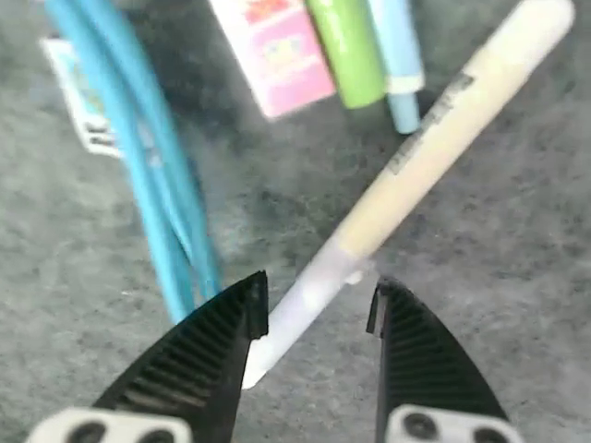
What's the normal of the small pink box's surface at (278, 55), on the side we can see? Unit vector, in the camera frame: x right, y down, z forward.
x=-0.08, y=0.57, z=-0.82
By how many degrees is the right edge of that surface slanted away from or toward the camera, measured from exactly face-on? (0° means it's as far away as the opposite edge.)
Toward by 7 degrees
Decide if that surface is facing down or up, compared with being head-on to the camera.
Down
